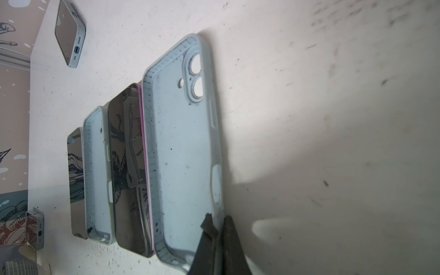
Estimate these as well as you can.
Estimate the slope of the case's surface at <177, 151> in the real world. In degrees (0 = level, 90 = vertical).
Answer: 1°
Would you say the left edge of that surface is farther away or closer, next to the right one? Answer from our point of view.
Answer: farther away
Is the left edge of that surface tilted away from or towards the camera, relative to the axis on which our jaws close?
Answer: away
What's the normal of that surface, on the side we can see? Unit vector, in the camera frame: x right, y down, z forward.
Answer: x=-0.53, y=-0.02, z=-0.85
